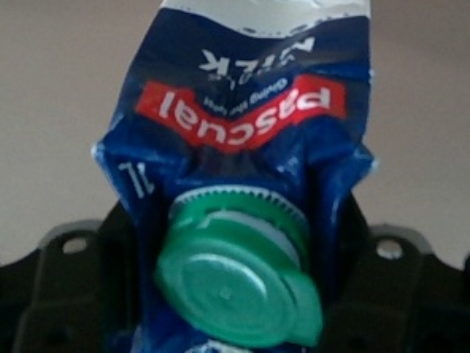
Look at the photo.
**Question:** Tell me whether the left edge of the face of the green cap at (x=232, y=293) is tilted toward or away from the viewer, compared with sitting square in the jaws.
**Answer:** away from the viewer

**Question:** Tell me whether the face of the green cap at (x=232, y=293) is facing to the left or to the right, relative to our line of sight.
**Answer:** to the left

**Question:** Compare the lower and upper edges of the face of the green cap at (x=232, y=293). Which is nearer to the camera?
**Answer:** the upper edge

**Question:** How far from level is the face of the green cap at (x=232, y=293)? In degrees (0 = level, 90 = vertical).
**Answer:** 11°

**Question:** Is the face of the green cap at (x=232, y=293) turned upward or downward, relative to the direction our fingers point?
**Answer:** downward

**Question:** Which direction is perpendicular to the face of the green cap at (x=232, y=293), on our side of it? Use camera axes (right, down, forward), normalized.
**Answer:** (-0.27, 0.61, -0.75)

